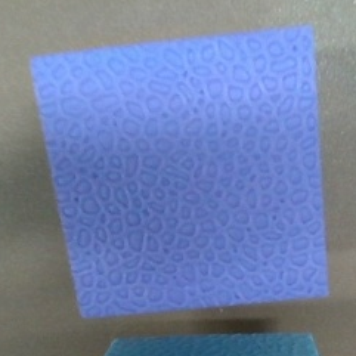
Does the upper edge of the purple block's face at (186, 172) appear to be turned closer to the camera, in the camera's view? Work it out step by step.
Normal (right, down, forward): (-0.16, 0.16, -0.97)
Result: yep
